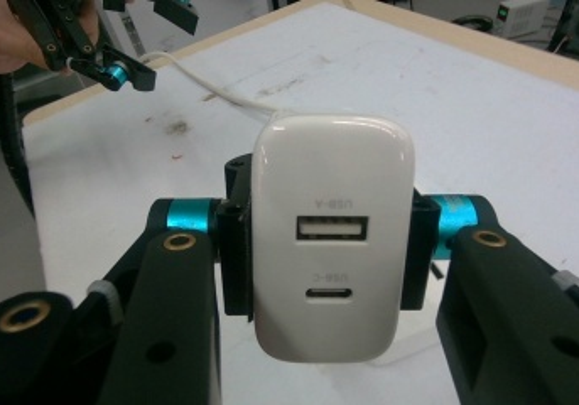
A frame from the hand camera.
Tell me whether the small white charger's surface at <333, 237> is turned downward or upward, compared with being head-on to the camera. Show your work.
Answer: Normal (right, down, forward): (-0.01, 0.24, -0.97)
Result: down
